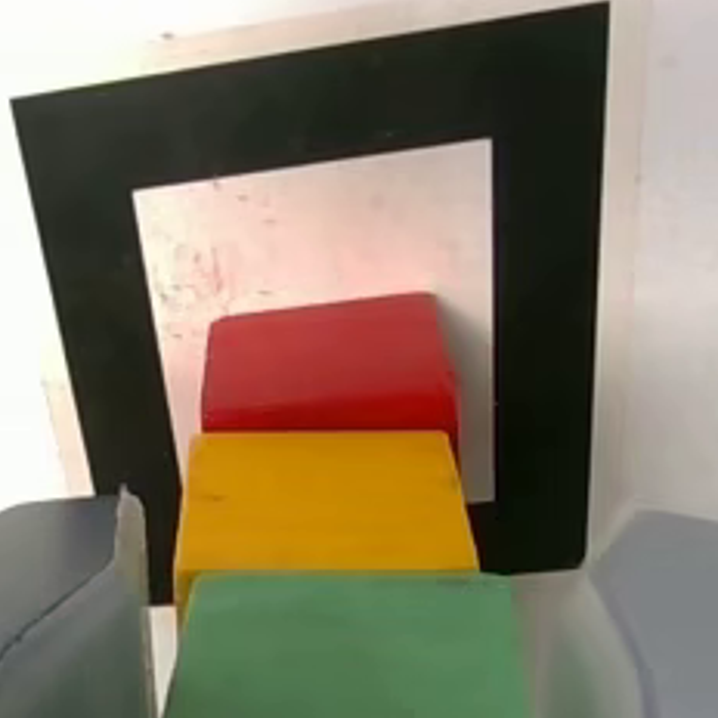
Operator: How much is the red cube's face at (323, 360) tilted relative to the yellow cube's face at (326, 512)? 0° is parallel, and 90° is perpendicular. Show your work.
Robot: Normal (right, down, forward): [-0.07, -0.89, -0.44]
Other normal: [-0.02, -0.91, -0.42]
Result: 3 degrees
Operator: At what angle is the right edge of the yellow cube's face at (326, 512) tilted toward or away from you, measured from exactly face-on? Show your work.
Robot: Normal (right, down, forward): [-0.02, -0.91, -0.42]
Result: Toward by 2 degrees
